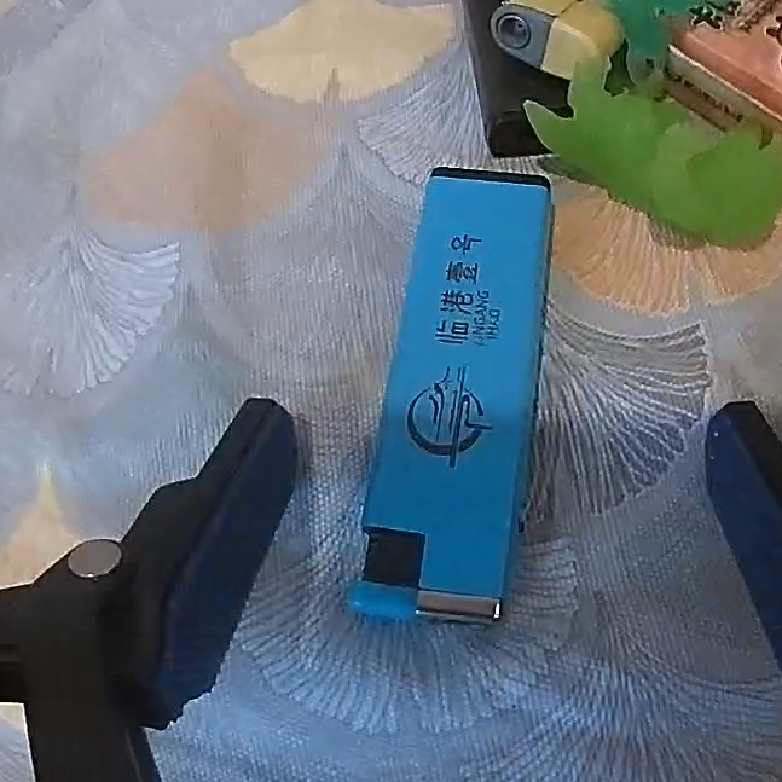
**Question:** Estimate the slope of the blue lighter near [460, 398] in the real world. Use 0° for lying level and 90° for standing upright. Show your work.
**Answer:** Ends: upper [497, 170]; lower [422, 625]
Axis, lower to upper (right, down, forward): [0.19, -0.92, 0.33]
Up: [-0.12, -0.35, -0.93]
Result: 0 deg

